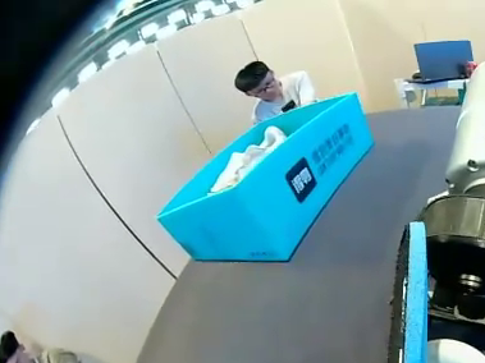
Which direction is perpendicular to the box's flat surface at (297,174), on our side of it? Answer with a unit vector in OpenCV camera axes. (0.60, -0.15, -0.79)
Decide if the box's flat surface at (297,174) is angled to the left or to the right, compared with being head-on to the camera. Right
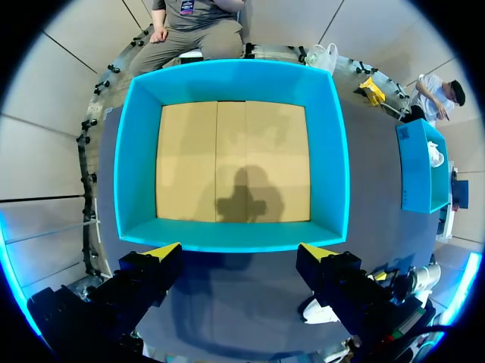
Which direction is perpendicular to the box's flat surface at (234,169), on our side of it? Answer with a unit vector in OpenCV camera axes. (0.02, -0.02, -1.00)
